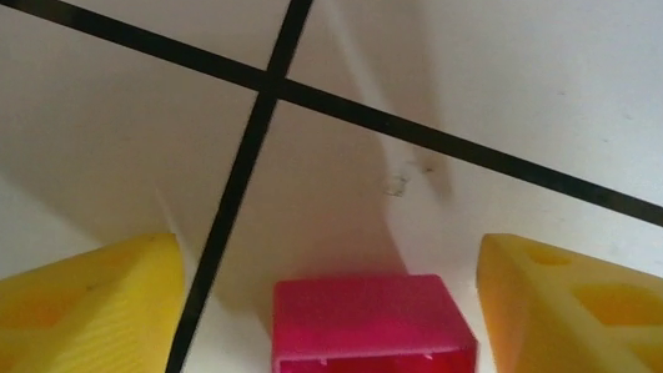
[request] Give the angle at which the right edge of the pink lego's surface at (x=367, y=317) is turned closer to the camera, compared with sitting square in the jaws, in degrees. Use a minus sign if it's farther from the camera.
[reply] 1
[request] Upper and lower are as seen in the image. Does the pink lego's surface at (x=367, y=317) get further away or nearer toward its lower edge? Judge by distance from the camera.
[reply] nearer
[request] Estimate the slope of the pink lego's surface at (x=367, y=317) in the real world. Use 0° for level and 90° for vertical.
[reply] 89 degrees
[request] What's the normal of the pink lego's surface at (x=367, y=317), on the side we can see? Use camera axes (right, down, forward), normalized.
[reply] [-0.02, -0.93, -0.37]
